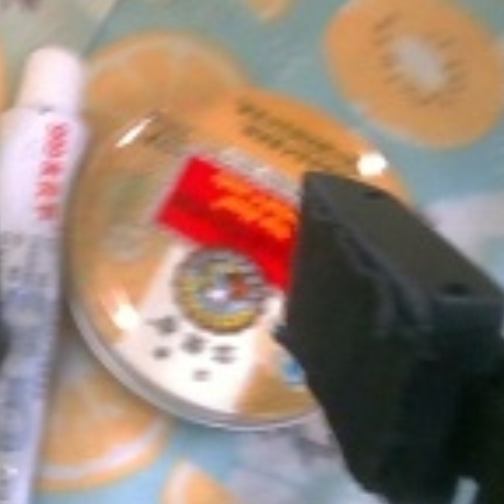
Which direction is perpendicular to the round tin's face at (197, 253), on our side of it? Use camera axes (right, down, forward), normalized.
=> (0.25, -0.38, -0.89)
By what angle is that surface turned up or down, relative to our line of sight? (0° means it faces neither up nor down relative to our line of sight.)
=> 22 degrees up
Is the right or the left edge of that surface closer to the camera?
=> Left
